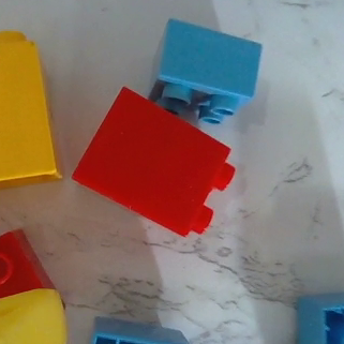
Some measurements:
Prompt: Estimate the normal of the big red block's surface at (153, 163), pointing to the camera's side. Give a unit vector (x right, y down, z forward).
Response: [0.17, -0.08, -0.98]

